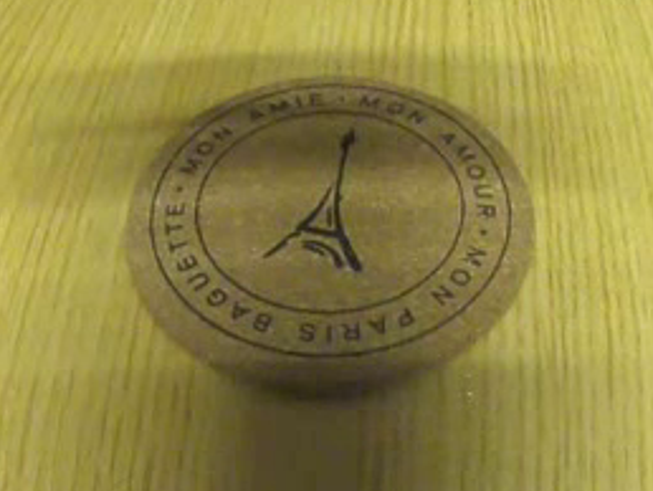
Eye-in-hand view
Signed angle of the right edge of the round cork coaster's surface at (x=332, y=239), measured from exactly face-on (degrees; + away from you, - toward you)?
-2
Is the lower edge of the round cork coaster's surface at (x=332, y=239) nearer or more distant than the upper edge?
Nearer
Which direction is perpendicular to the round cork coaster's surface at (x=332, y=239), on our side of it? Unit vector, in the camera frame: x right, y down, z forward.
x=-0.04, y=-0.54, z=-0.84
